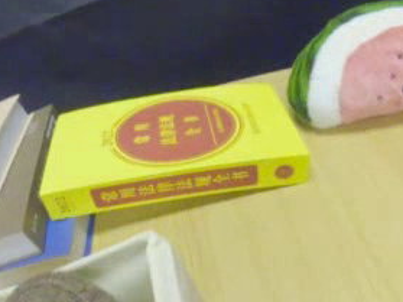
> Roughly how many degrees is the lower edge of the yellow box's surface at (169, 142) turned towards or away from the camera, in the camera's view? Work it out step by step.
Normal (right, down, forward): [-0.10, -0.79, -0.60]
Result: 54 degrees towards
